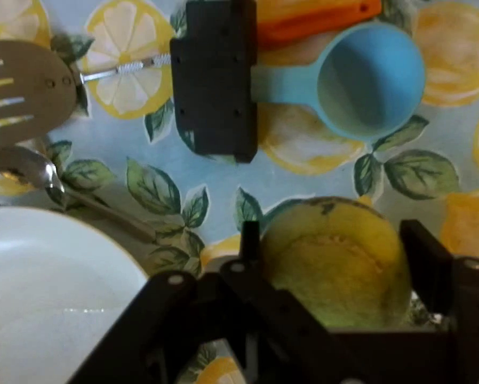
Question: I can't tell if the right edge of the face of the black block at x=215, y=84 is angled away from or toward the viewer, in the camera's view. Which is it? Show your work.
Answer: Normal (right, down, forward): x=-0.20, y=0.35, z=-0.91
Result: Toward the viewer.

